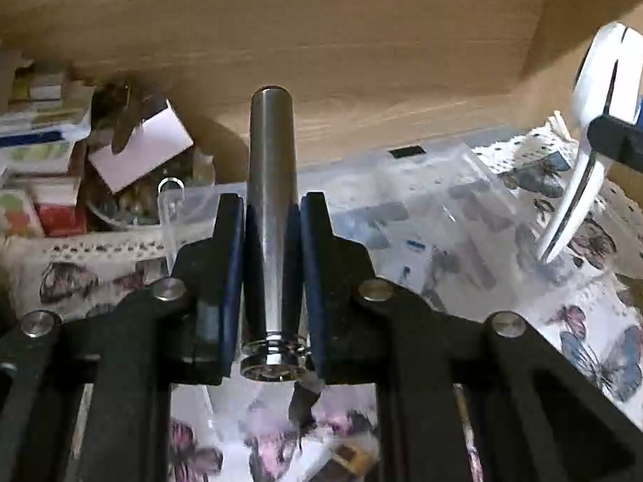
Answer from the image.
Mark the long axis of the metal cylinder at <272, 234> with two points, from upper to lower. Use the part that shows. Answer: <272, 87> and <272, 381>
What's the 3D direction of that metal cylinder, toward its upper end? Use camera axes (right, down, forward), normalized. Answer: [-0.06, -0.92, 0.39]
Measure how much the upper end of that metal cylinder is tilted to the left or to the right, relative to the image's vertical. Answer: 0 degrees.
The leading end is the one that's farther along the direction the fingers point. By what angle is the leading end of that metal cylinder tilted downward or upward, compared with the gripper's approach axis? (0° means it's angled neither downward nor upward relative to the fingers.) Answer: Up by 33 degrees.
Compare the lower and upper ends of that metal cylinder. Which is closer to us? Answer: Lower.
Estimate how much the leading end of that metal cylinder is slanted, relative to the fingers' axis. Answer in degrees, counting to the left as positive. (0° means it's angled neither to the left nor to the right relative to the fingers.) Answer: 0
